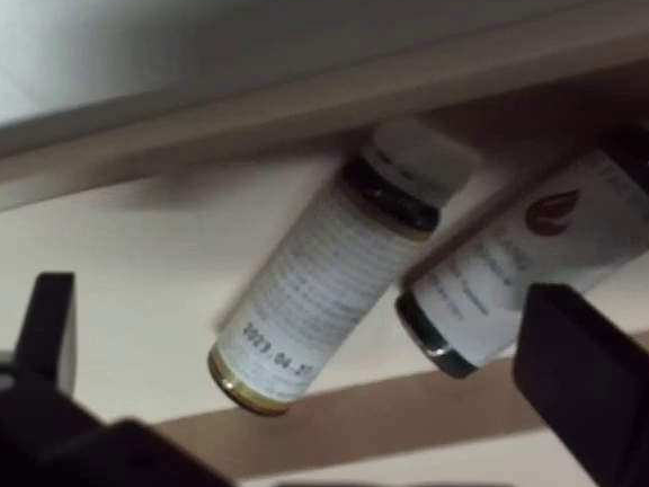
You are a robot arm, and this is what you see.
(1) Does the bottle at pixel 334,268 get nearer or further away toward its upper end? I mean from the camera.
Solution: nearer
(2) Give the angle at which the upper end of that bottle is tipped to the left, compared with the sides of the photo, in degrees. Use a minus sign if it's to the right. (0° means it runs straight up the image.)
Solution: -36
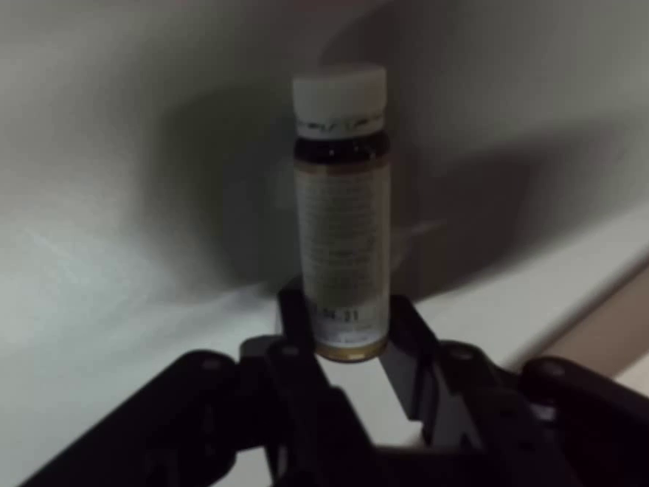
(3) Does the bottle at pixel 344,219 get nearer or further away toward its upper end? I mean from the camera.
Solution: nearer
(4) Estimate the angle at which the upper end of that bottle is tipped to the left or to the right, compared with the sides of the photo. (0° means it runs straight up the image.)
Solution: to the left by 4 deg
